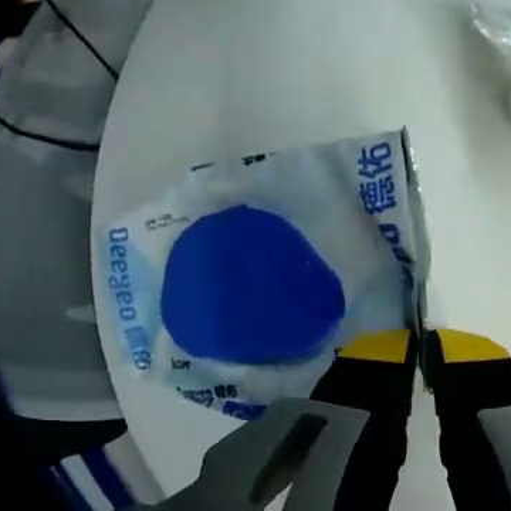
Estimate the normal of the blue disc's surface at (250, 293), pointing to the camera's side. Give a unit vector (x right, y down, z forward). (-0.47, -0.08, -0.88)
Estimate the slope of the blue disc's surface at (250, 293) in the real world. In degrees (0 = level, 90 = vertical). 2°
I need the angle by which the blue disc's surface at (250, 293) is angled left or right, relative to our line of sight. Left by 29°
